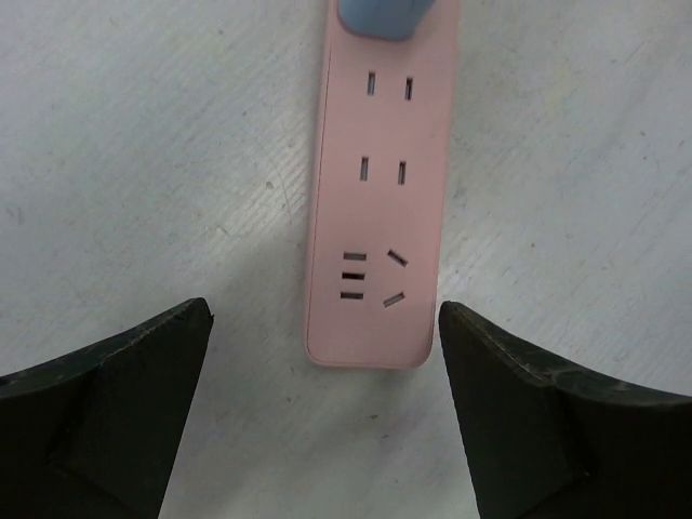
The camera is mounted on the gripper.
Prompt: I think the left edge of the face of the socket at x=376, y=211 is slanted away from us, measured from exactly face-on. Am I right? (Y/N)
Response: N

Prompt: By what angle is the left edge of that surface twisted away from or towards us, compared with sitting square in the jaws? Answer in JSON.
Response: {"direction": "towards", "degrees": 8}

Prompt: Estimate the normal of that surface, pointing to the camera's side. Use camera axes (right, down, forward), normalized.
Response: (0.15, 0.01, -0.99)

